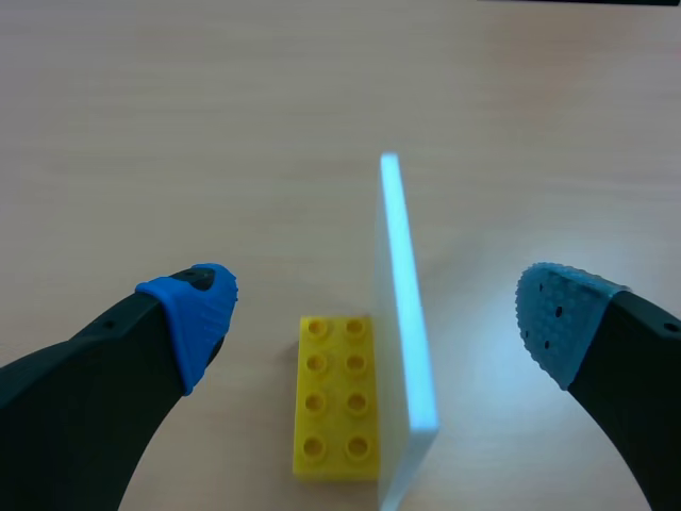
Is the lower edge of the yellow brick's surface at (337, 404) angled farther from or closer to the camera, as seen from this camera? Closer
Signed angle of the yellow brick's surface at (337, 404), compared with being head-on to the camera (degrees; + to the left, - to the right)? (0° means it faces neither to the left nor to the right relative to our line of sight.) 1
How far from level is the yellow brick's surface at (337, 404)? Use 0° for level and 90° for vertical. 1°
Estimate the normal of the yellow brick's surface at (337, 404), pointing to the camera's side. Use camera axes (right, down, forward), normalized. [-0.01, -0.59, -0.81]
